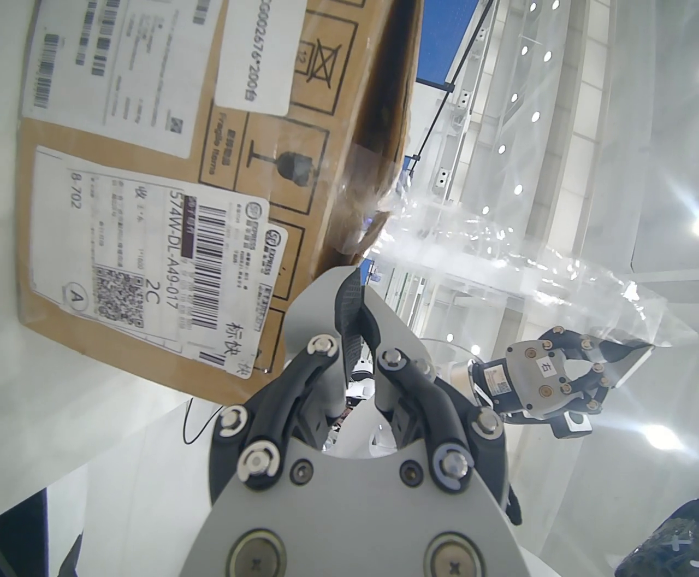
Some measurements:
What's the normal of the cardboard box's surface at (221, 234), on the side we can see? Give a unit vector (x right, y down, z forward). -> x=-0.08, y=0.23, z=-0.97
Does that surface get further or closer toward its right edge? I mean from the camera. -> closer
